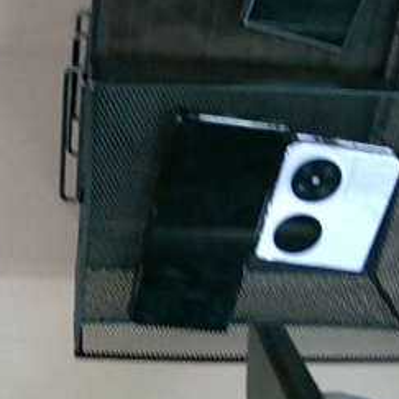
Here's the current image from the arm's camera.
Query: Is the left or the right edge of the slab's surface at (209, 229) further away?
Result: Right
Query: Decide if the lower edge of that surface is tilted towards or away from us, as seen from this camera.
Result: Away
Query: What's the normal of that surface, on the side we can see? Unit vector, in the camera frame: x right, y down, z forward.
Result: (0.15, 0.52, -0.84)
